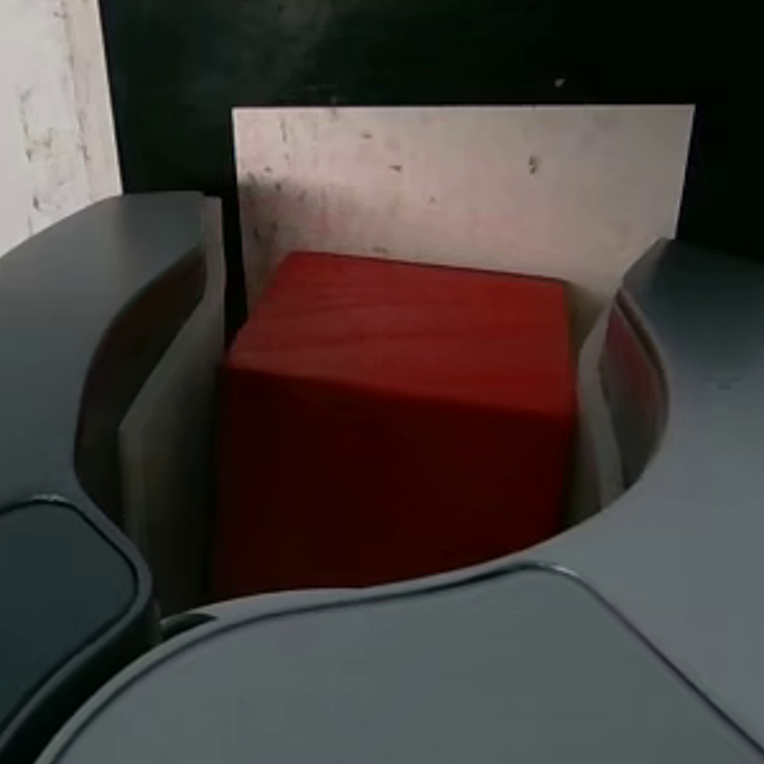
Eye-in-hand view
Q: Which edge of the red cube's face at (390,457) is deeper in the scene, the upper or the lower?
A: lower
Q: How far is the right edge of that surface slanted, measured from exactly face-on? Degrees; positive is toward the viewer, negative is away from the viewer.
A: 7
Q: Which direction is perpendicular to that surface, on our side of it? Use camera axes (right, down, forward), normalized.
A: [-0.12, 0.31, -0.94]
